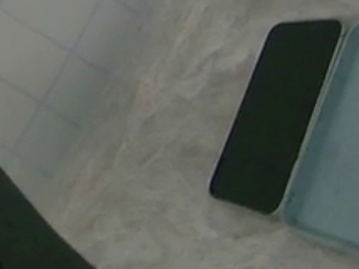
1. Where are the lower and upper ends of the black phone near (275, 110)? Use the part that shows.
(238, 209) and (312, 12)
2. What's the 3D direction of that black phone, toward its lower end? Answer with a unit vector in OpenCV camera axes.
[-0.40, 0.89, -0.19]
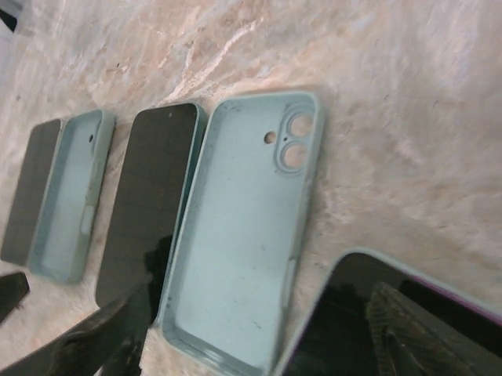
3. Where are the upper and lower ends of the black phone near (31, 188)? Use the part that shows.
(49, 116) and (12, 264)
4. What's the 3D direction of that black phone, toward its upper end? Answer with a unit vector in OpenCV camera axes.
[0.10, -0.97, 0.20]
